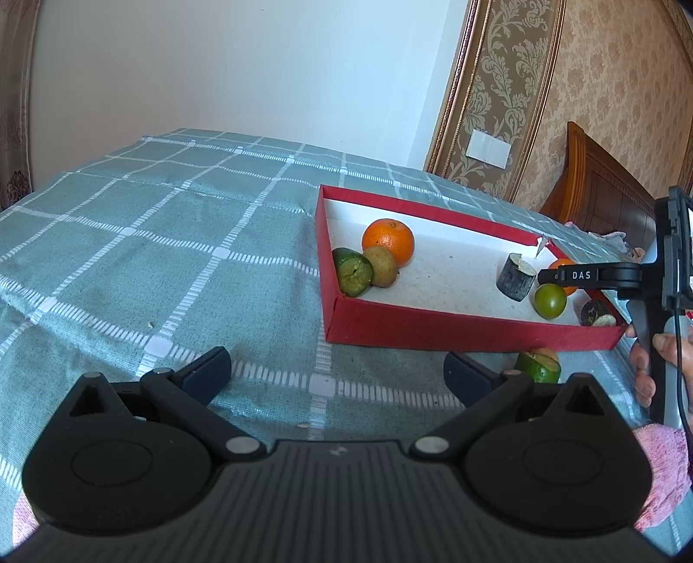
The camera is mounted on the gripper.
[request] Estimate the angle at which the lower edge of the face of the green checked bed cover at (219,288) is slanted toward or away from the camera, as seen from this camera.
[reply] toward the camera by 53°
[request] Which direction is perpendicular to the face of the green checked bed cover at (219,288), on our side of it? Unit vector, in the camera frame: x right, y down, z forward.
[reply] [0.24, -0.81, -0.54]
